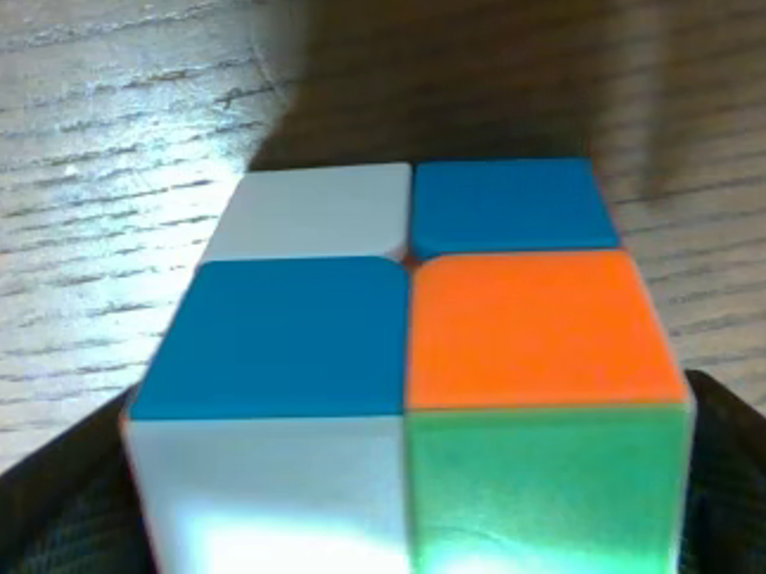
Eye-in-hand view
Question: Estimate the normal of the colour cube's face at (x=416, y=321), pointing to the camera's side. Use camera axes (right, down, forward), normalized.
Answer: (-0.06, -0.82, -0.56)

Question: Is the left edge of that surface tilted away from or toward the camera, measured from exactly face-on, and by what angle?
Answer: away by 4 degrees

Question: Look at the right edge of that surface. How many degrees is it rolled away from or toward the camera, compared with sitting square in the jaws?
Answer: toward by 2 degrees

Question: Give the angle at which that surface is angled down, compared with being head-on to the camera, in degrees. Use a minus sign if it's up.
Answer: -53

